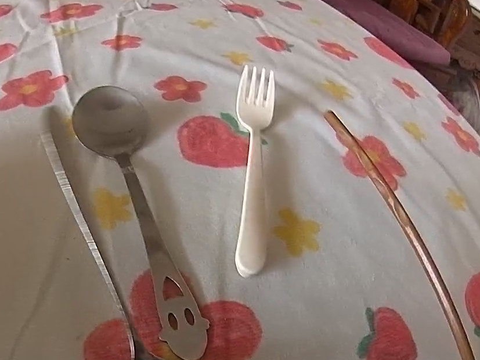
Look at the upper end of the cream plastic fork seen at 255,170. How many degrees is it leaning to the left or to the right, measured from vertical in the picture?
to the right by 1 degree

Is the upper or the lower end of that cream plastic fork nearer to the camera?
the lower end

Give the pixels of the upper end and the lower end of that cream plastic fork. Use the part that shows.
253,64 and 250,277

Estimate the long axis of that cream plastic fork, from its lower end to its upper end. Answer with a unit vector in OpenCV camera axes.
(0.05, -0.70, 0.71)

